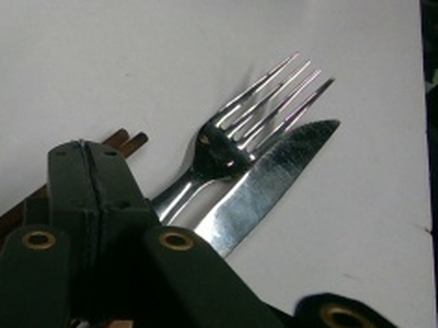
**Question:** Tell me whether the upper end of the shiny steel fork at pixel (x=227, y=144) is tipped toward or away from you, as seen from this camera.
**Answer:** away

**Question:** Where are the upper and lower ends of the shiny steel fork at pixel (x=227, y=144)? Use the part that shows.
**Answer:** (x=303, y=58) and (x=159, y=220)

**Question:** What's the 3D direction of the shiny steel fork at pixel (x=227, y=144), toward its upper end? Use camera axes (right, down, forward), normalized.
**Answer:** [0.47, -0.58, 0.67]

